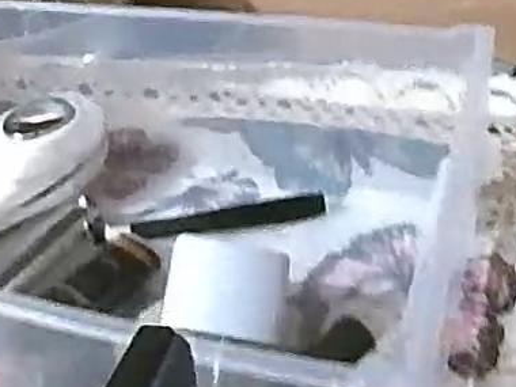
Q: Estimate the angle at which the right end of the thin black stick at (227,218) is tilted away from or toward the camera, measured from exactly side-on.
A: 3° toward the camera
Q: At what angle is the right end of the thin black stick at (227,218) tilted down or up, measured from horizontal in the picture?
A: 8° up
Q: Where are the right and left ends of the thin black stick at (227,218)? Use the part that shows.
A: (326,203) and (128,232)
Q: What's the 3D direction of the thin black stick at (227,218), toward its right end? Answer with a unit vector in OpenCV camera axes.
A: x=0.99, y=-0.15, z=-0.02
